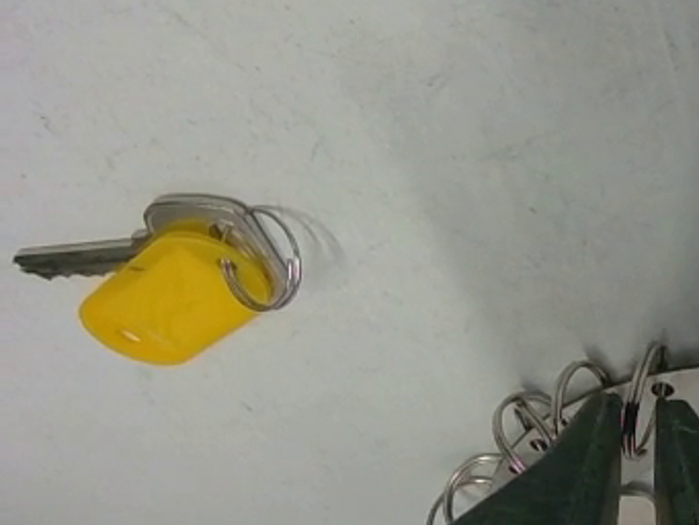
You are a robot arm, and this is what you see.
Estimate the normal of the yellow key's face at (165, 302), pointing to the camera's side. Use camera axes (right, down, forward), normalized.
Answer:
(-0.34, 0.67, -0.66)
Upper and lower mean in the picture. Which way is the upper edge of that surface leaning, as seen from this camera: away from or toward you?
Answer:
toward me
